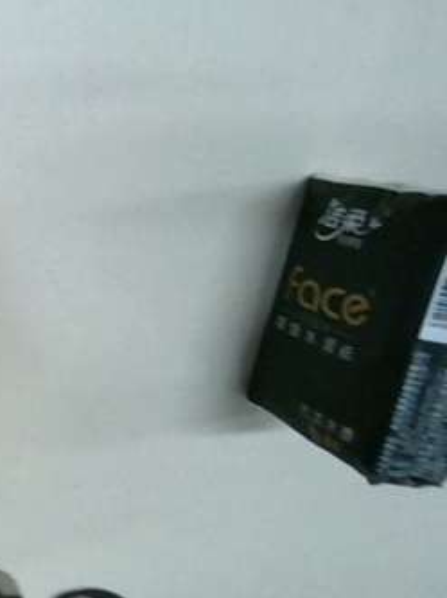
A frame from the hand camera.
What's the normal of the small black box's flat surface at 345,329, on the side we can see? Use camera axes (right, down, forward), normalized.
x=-0.84, y=-0.12, z=-0.53
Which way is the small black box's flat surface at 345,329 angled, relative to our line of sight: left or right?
Left.
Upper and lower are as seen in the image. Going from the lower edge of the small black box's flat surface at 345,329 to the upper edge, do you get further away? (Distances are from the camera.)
Yep.
